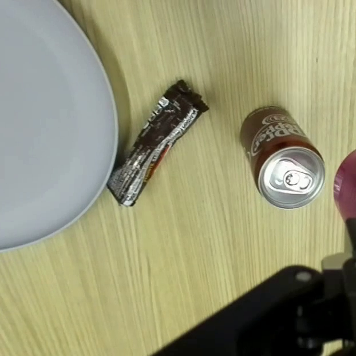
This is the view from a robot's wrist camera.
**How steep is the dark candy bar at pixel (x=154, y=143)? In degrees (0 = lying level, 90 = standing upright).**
5 degrees.

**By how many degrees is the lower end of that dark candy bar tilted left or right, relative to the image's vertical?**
Left by 33 degrees.

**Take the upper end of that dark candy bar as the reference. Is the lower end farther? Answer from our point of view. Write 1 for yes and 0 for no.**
1

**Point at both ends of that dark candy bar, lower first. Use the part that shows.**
(x=115, y=201) and (x=192, y=86)

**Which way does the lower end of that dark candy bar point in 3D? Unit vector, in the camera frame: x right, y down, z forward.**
(-0.53, 0.79, 0.30)

